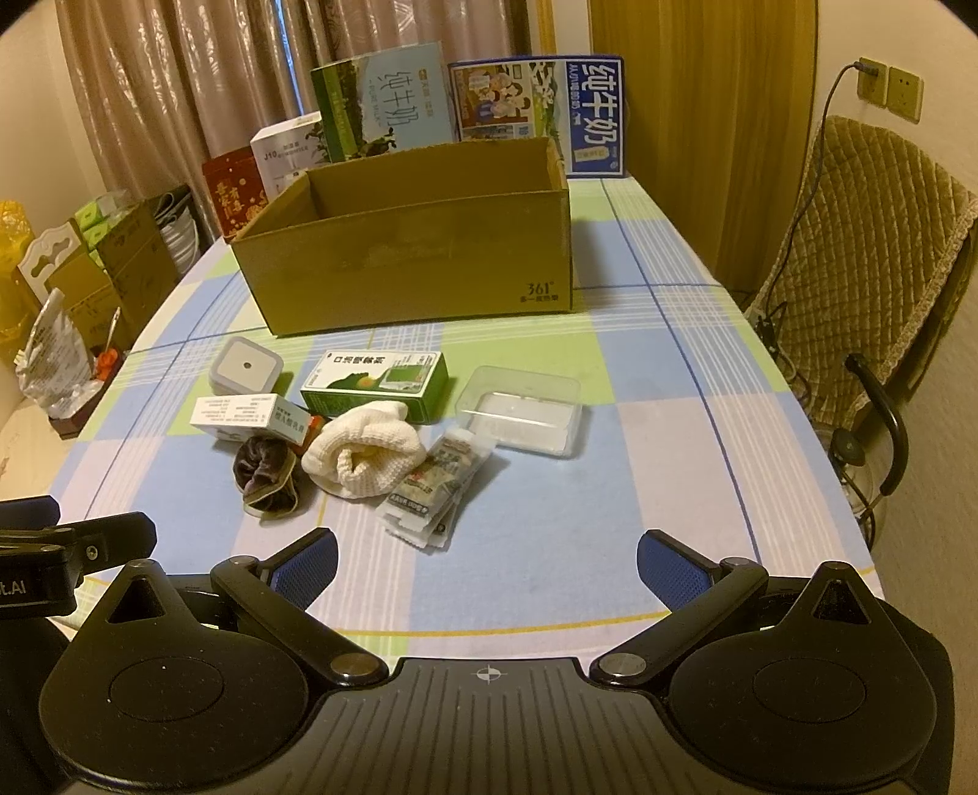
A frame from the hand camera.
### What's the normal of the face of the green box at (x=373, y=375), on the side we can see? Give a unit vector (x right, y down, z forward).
x=-0.11, y=-0.71, z=-0.70

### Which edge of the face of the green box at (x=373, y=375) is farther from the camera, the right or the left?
The left edge

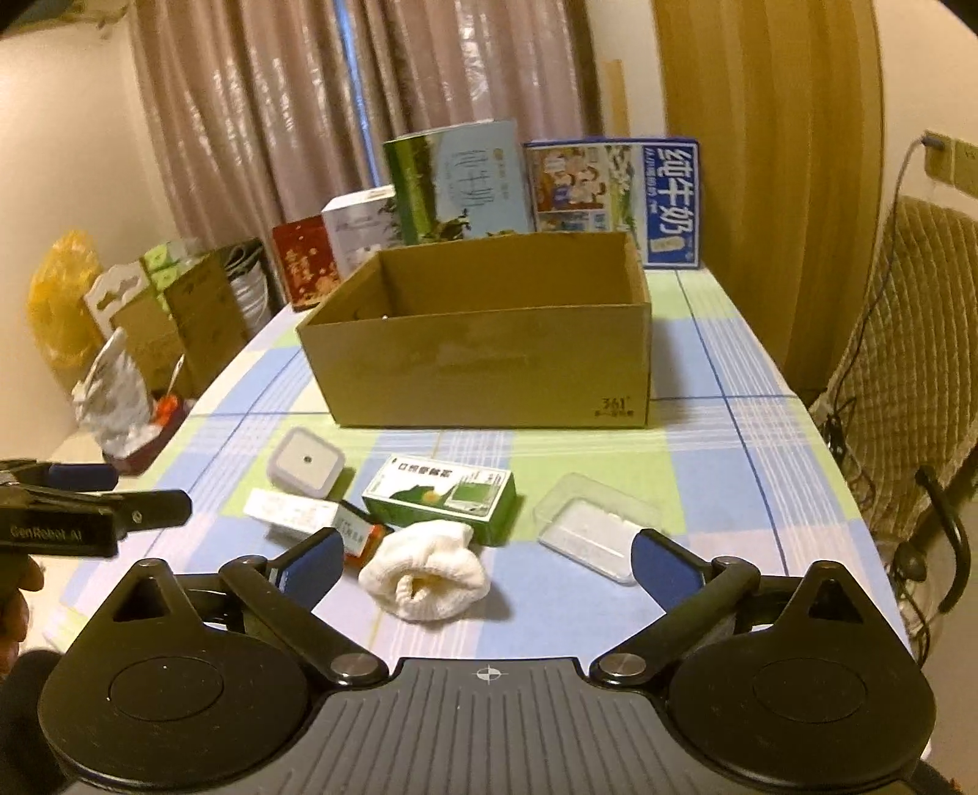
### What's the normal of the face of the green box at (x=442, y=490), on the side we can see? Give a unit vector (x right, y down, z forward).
x=-0.16, y=-0.80, z=-0.57

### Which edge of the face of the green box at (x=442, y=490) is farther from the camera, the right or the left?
The left edge

